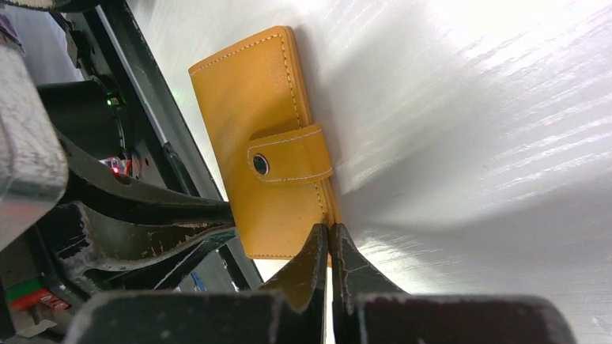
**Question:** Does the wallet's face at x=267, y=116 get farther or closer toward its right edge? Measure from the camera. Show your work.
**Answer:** Normal (right, down, forward): [-0.62, 0.26, -0.74]
Result: Closer

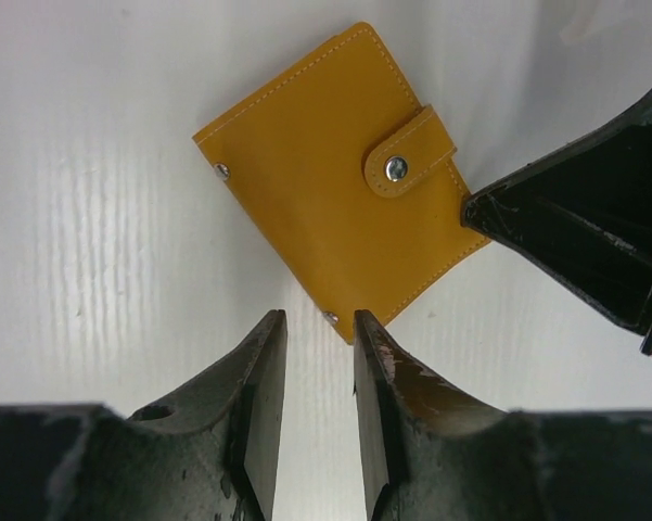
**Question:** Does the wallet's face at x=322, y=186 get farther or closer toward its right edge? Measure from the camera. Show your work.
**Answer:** Normal (right, down, forward): [0.22, 0.20, -0.96]
Result: Farther

